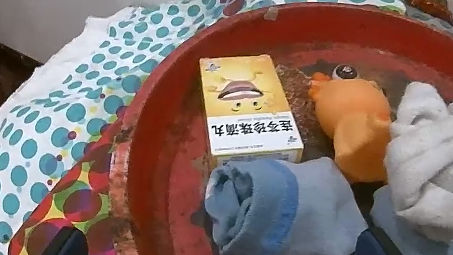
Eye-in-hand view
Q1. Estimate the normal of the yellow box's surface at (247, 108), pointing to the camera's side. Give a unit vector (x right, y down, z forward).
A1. [0.02, -0.68, -0.73]

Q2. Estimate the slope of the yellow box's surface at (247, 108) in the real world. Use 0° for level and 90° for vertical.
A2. 2°.

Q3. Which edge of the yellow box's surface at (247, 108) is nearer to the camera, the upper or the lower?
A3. Lower.

